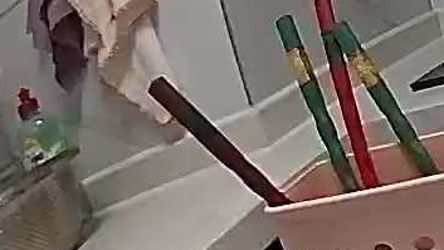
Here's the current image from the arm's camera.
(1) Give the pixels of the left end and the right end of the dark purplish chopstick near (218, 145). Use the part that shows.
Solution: (151, 81) and (287, 209)
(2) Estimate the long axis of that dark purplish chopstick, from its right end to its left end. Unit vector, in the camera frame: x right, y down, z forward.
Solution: x=-0.73, y=-0.68, z=-0.12
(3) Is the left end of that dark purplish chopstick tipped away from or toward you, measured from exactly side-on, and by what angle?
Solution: 8° toward
